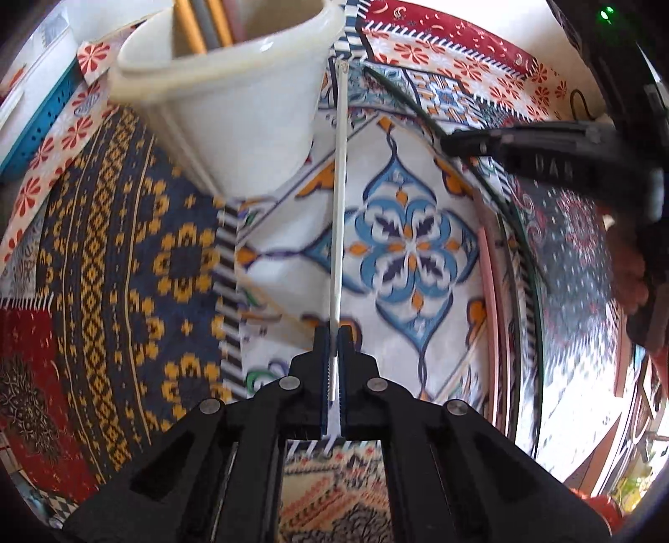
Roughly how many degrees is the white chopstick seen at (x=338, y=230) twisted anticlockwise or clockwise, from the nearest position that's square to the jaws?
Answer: Clockwise by 2°.
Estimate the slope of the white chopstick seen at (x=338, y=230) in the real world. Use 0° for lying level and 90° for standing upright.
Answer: 3°.
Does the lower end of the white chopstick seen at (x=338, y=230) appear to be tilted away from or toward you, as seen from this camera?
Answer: Toward me.
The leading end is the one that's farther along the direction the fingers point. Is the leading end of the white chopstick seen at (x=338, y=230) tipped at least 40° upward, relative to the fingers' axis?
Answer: Yes.
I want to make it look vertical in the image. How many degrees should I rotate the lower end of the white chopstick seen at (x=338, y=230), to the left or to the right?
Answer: Turn it to the right by 2°.
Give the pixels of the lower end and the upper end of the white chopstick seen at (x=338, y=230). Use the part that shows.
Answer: (x=331, y=402) and (x=344, y=59)
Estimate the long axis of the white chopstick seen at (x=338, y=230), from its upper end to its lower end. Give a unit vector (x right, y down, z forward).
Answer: x=-0.04, y=0.97, z=-0.23
